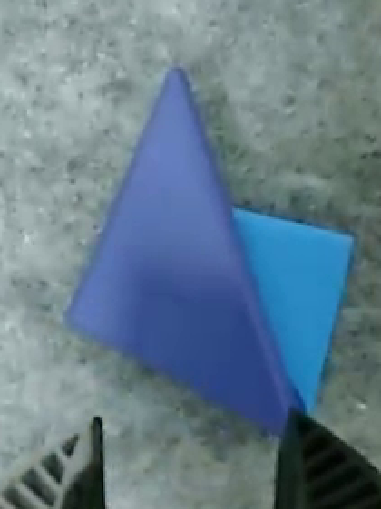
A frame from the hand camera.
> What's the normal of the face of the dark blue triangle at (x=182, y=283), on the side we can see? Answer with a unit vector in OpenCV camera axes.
x=-0.13, y=0.03, z=-0.99
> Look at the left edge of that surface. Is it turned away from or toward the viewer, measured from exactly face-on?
Away.
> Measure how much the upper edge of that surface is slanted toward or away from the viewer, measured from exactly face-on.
4 deg toward.
